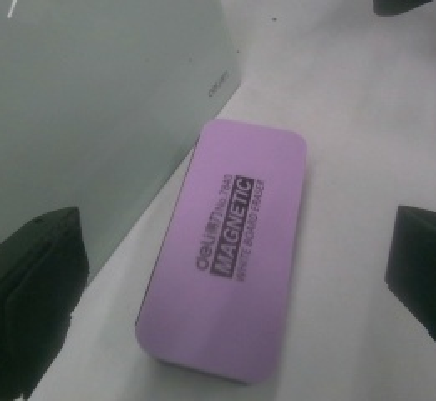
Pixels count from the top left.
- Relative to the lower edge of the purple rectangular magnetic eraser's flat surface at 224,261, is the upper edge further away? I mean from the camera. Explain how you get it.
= Normal (right, down, forward): [0.05, -0.50, -0.86]
Result: yes
